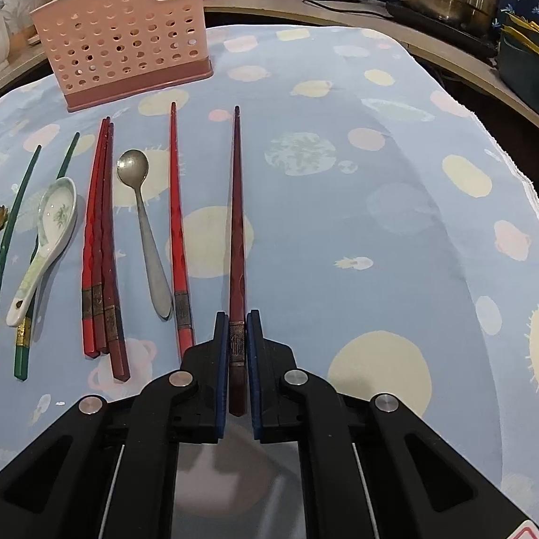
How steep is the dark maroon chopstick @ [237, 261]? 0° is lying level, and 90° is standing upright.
5 degrees
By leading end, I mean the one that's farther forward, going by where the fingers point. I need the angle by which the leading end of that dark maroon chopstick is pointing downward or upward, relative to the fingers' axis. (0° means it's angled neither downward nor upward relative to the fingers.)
38 degrees up
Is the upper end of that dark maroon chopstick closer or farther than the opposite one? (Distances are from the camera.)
farther
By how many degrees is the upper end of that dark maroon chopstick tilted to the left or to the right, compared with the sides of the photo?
0 degrees
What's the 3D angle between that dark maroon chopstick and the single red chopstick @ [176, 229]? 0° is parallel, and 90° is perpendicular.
10 degrees
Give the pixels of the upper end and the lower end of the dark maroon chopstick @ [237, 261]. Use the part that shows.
[236, 106] and [238, 416]
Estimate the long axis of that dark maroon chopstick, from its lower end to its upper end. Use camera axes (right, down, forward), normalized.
x=-0.07, y=-0.83, z=0.55
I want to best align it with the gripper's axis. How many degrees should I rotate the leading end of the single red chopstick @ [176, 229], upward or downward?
turn it 42 degrees down
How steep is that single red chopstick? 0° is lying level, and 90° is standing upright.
0 degrees
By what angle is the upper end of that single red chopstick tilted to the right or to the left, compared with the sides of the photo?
3 degrees left
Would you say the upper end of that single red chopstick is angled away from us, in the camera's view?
yes
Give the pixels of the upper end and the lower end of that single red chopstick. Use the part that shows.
[173, 102] and [187, 356]
